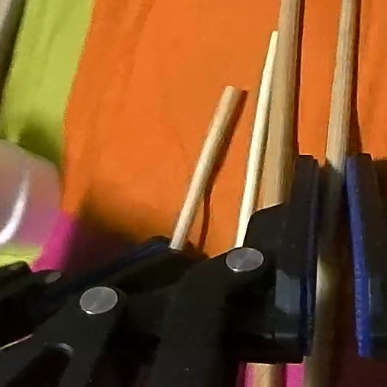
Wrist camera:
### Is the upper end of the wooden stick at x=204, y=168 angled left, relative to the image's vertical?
No

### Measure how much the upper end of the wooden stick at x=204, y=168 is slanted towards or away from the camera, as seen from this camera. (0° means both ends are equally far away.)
4° towards

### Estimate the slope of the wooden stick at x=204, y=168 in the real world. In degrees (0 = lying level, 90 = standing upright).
4°

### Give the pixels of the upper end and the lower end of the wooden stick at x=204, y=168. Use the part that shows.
x=236, y=87 and x=175, y=249

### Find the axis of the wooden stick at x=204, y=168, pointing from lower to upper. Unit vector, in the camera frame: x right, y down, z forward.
[0.35, -0.93, -0.12]

